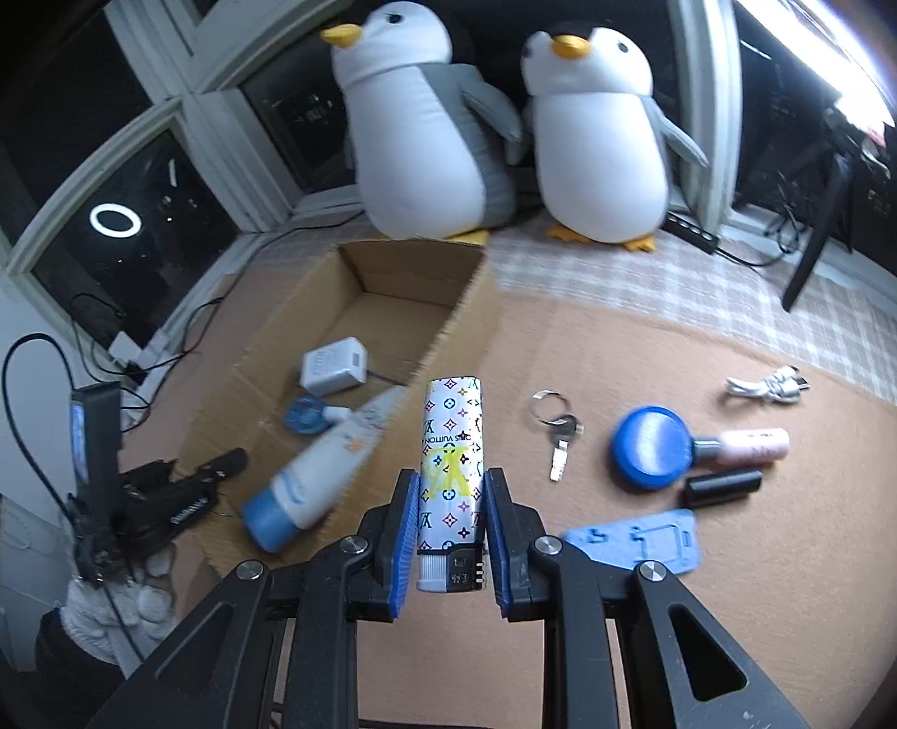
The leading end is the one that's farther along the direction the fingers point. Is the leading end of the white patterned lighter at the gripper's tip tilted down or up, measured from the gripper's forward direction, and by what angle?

44 degrees up

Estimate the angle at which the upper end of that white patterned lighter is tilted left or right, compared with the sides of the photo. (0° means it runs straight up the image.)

1 degree right

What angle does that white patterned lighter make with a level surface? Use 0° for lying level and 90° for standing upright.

1 degree

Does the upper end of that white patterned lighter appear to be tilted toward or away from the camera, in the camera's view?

away

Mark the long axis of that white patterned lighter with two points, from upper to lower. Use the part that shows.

(455, 376) and (450, 593)

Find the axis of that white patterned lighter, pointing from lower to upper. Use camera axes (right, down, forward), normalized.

[0.03, -0.81, 0.58]

